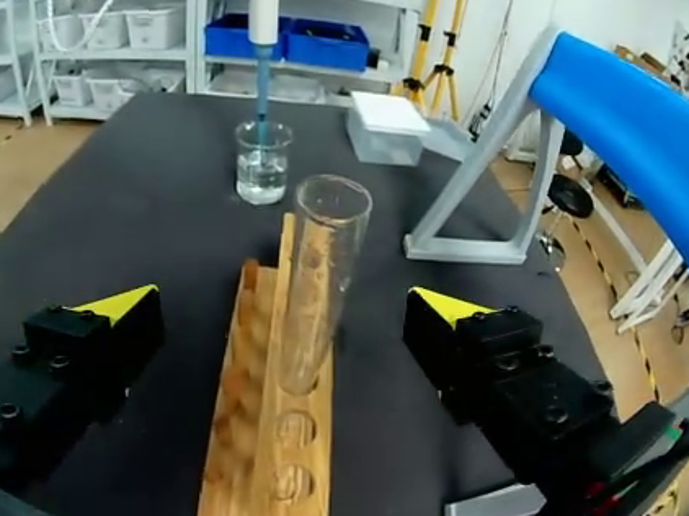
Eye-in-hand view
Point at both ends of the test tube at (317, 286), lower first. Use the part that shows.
(295, 394) and (336, 175)

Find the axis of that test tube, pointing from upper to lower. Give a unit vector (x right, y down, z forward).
x=-0.15, y=0.67, z=0.73

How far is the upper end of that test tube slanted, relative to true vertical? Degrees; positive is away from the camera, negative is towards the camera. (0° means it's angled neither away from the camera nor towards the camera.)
-1

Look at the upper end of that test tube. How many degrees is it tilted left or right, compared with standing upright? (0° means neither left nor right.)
2° left

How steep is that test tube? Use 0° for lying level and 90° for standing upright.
88°

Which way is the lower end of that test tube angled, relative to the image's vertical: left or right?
left

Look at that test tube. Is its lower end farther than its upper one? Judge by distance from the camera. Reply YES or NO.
YES

